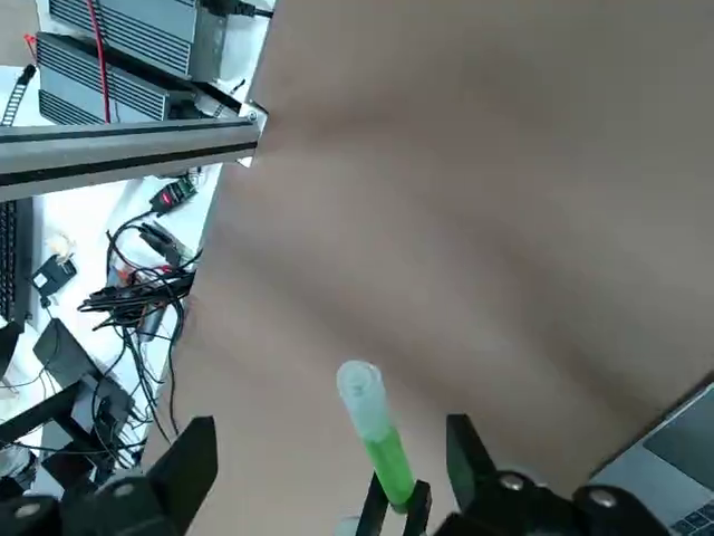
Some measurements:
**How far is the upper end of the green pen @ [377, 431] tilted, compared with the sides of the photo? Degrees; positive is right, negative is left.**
-21

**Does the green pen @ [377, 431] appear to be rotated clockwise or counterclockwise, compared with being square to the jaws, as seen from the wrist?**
counterclockwise

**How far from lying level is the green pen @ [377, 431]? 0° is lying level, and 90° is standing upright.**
15 degrees

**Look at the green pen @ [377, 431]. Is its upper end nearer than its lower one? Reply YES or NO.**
YES

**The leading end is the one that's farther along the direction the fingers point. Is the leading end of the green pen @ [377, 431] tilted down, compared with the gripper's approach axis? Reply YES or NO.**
YES

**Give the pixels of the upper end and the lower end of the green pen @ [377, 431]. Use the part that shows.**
[350, 360] and [408, 510]

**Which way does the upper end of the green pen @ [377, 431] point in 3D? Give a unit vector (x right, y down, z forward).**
x=-0.27, y=-0.83, z=-0.49

